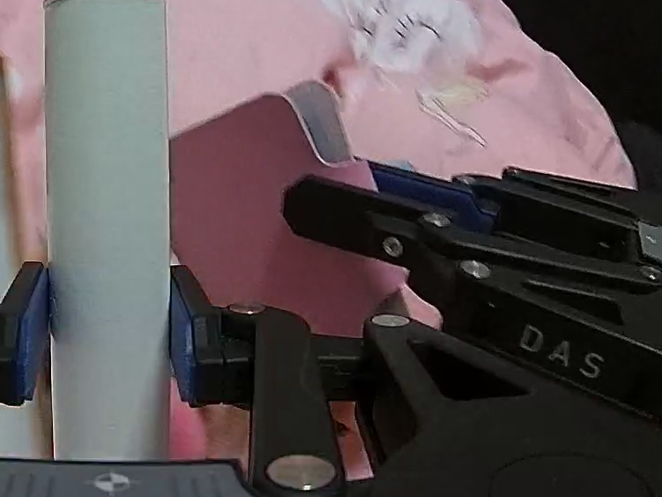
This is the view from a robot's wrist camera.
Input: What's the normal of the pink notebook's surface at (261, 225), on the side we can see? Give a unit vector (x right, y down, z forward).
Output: x=-0.36, y=0.26, z=-0.90
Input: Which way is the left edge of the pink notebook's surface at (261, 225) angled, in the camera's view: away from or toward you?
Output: Away
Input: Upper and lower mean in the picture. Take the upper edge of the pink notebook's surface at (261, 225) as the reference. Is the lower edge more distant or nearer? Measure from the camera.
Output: More distant
